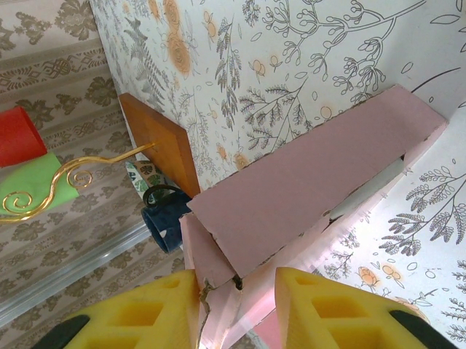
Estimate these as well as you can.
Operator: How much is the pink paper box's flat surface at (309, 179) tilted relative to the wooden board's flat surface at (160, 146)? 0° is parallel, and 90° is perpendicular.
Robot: 89°
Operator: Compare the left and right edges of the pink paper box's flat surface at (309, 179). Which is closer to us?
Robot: left
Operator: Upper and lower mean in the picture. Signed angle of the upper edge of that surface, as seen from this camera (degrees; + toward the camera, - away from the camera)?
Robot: -36
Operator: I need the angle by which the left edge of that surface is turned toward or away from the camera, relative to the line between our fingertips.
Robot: toward by 8°
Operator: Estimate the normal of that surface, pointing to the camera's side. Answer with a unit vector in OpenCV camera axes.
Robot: x=0.12, y=-0.56, z=-0.82
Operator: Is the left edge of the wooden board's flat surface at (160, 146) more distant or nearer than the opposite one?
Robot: more distant
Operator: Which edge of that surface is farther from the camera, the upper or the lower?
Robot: lower
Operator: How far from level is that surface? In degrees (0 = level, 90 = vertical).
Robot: 0°
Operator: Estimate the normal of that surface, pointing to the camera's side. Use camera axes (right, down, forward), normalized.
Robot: x=-0.77, y=0.46, z=-0.45
